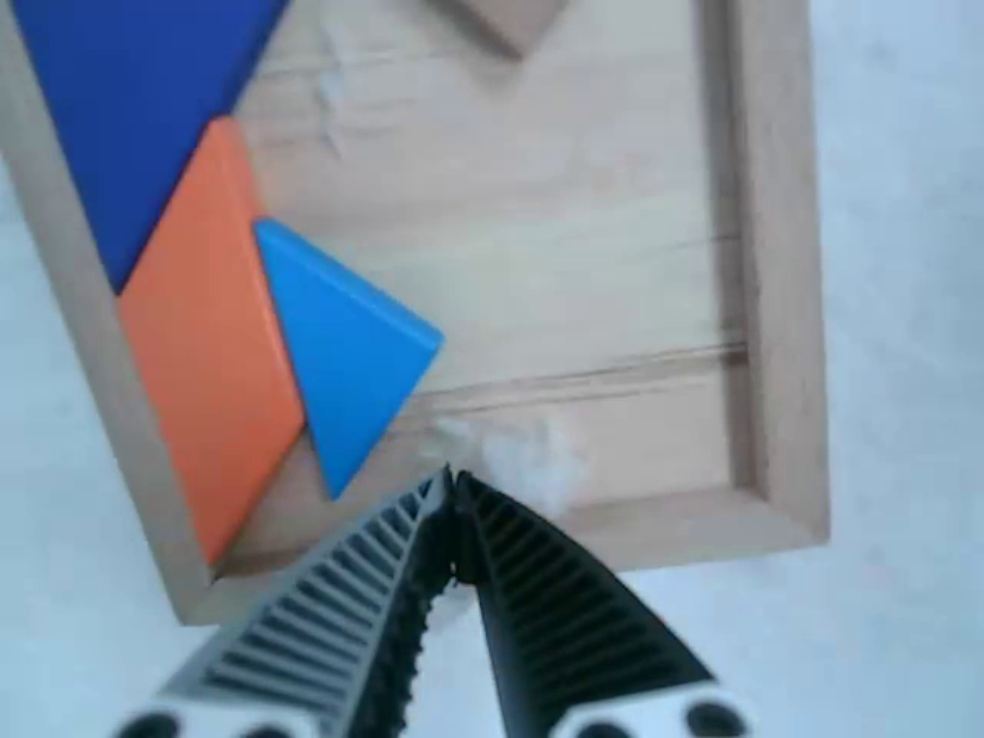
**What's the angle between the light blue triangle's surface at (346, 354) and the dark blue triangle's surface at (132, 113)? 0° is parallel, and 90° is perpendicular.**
4°

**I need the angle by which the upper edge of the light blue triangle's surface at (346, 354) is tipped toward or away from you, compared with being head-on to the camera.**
toward me by 22°

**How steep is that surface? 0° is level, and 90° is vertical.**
2°

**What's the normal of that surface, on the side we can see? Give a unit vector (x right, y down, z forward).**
x=0.02, y=0.38, z=-0.92

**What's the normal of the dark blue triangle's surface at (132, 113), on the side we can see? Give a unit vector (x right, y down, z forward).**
x=0.00, y=0.32, z=-0.95

